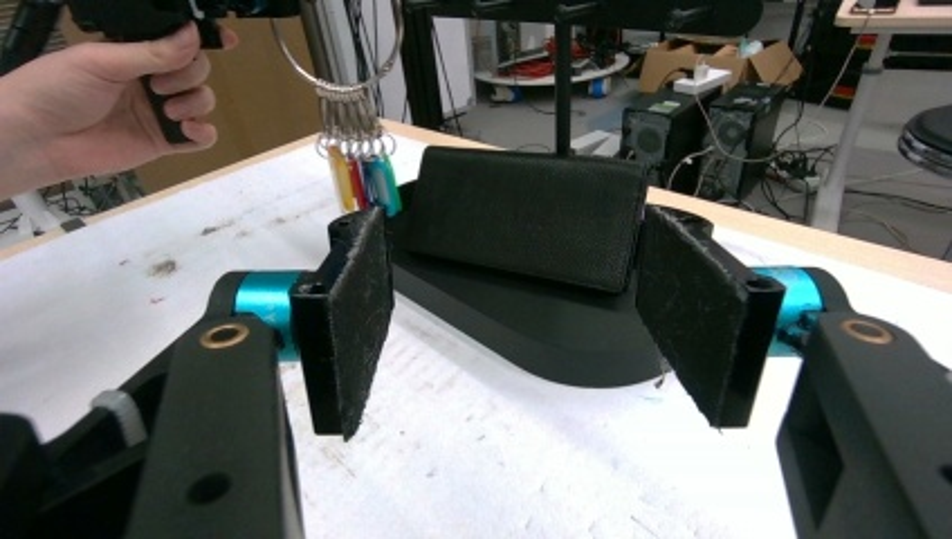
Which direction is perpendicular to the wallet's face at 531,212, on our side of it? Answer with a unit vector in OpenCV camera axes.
[-0.42, -0.08, -0.90]
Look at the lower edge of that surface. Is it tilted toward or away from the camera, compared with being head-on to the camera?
Toward.
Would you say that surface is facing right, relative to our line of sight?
Nope.
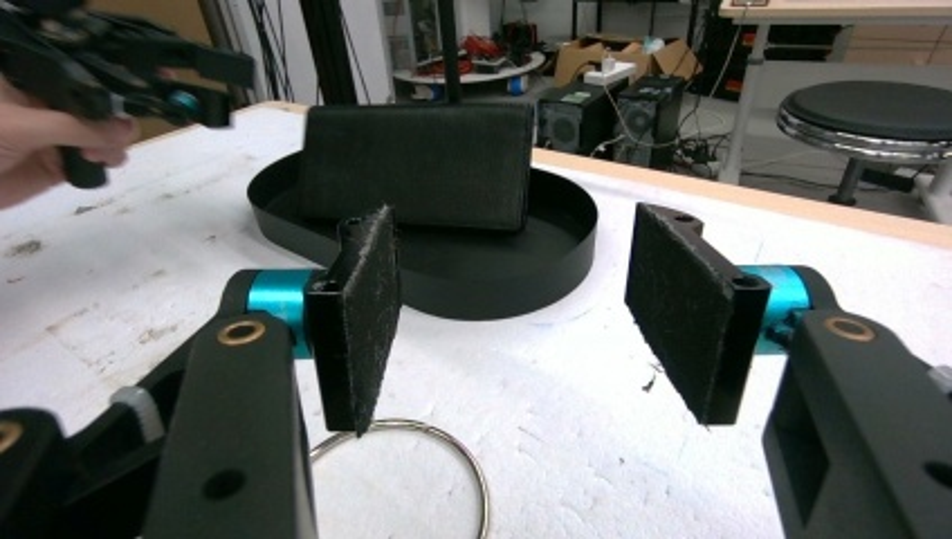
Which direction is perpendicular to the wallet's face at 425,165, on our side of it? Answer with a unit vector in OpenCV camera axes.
[-0.31, -0.07, -0.95]
